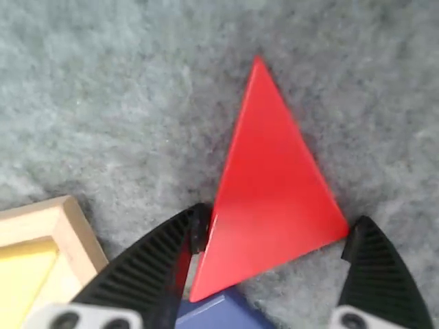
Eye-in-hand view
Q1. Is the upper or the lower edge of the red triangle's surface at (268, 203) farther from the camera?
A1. the lower edge

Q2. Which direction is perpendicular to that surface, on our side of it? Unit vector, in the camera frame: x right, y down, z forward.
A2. x=0.00, y=0.32, z=-0.95

